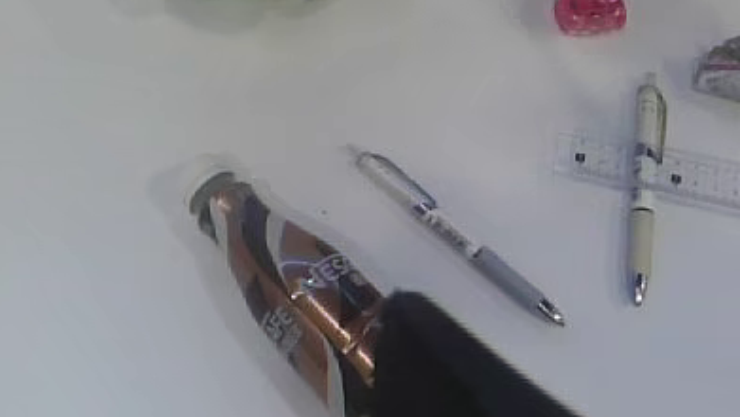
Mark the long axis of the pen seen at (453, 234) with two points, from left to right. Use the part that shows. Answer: (355, 149) and (561, 326)
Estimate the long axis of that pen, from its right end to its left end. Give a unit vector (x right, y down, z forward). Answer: (-0.72, -0.66, 0.23)
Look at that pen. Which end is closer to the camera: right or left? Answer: right
